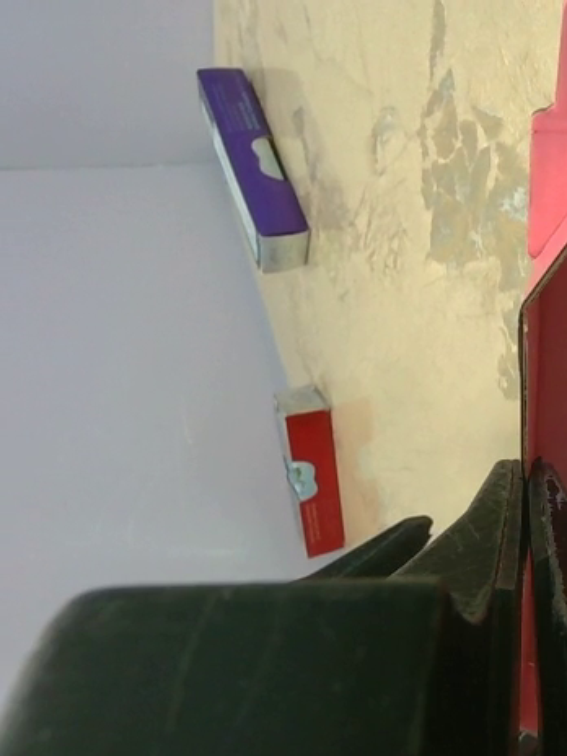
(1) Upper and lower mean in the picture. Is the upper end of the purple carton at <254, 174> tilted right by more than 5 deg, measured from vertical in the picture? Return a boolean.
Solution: false
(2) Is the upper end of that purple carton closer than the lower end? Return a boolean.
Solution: false
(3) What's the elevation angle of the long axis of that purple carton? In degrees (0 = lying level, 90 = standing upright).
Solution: 0 deg
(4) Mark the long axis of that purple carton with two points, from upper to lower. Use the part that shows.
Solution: <215, 66> and <288, 269>
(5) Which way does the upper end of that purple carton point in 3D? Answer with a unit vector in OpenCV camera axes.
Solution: [-0.27, -0.86, 0.43]
